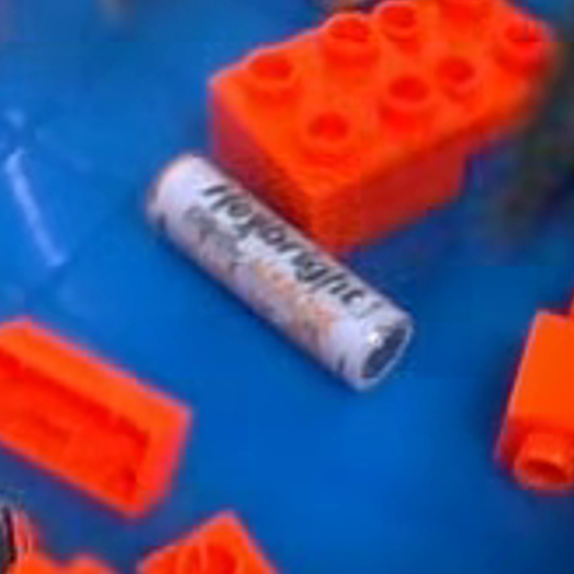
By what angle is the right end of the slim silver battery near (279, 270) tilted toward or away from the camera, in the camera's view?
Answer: toward the camera by 27°
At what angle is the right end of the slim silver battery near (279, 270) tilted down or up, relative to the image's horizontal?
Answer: down by 38°
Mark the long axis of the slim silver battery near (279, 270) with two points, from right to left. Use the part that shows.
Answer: (397, 363) and (158, 176)
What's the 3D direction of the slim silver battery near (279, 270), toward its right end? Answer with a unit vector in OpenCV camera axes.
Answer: (0.71, 0.56, -0.43)
